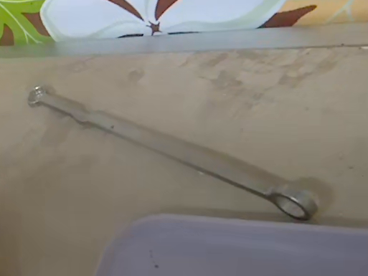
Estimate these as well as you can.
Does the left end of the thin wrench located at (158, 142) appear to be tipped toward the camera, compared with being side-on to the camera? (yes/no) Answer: no
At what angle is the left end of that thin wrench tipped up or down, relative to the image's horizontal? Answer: 21° up
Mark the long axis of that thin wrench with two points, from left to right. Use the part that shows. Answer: (29, 92) and (319, 205)
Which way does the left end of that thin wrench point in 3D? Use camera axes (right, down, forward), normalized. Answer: (-0.77, -0.30, 0.56)
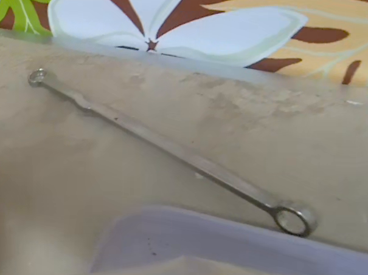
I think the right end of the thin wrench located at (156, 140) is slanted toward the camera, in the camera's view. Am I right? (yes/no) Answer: yes
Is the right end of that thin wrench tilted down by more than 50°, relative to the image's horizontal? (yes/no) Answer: no
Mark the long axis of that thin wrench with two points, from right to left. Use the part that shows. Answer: (316, 227) and (30, 72)
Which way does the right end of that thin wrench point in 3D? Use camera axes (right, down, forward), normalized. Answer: (0.80, 0.44, -0.42)
